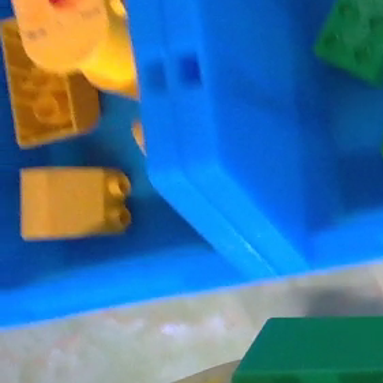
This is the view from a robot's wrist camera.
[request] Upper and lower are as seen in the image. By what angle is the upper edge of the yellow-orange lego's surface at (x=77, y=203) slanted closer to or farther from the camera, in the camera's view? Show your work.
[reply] Normal (right, down, forward): x=0.27, y=-0.06, z=-0.96
Result: 2° farther from the camera
